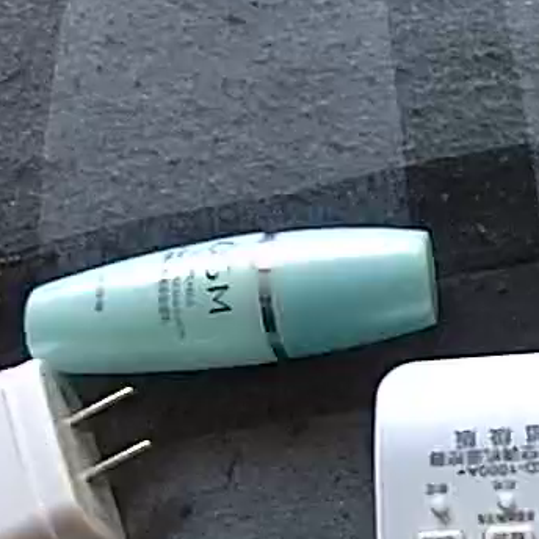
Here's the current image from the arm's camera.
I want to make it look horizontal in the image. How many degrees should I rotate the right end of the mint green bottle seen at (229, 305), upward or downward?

Turn it 8 deg down

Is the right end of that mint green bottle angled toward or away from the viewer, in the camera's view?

Toward

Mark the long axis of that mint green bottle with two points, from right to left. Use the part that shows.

(437, 278) and (23, 337)

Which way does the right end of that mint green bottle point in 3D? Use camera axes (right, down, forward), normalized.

x=0.97, y=-0.13, z=-0.21

